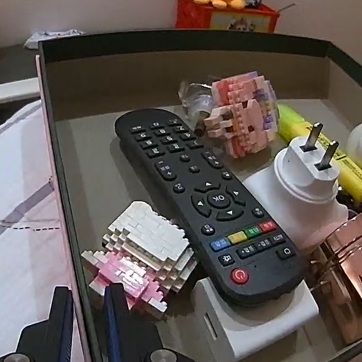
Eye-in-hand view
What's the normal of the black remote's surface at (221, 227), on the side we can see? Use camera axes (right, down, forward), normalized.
x=0.10, y=-0.76, z=-0.64
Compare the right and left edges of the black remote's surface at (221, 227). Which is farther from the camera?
right
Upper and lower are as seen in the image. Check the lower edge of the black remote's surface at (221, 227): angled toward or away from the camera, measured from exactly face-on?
toward
